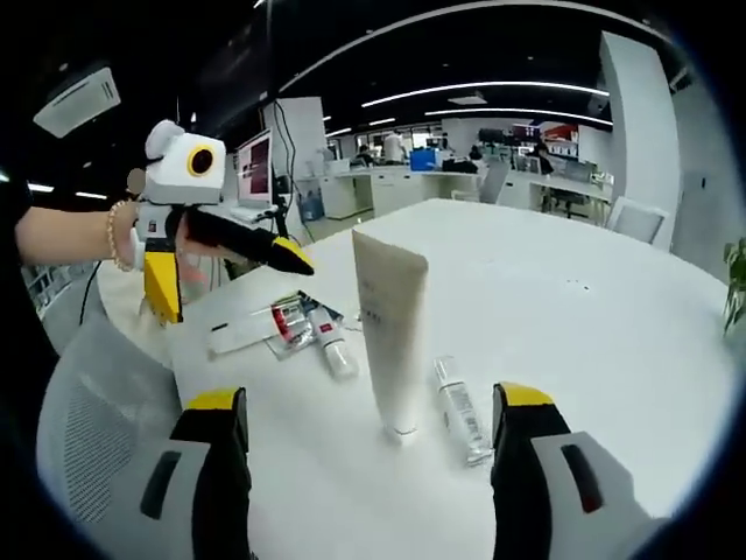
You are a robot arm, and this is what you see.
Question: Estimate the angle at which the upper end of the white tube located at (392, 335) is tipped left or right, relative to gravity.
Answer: right by 1°

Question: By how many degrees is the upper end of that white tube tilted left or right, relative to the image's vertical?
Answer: left by 4°

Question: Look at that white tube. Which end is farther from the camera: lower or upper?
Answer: lower

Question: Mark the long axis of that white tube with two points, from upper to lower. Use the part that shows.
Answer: (384, 227) and (398, 443)

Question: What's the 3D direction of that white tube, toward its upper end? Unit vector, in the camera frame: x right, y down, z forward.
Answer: (-0.10, -0.90, -0.42)

